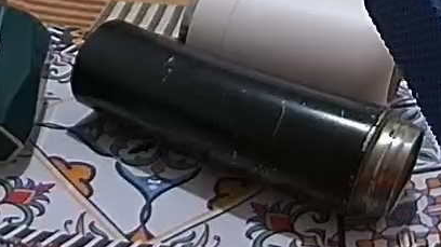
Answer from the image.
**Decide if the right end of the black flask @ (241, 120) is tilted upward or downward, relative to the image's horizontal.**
Down.

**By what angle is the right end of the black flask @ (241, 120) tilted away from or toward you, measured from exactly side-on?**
23 degrees toward.

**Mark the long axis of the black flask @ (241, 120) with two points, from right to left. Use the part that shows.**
(406, 180) and (79, 46)

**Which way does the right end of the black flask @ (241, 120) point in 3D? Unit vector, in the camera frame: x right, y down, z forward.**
[0.83, 0.40, -0.38]

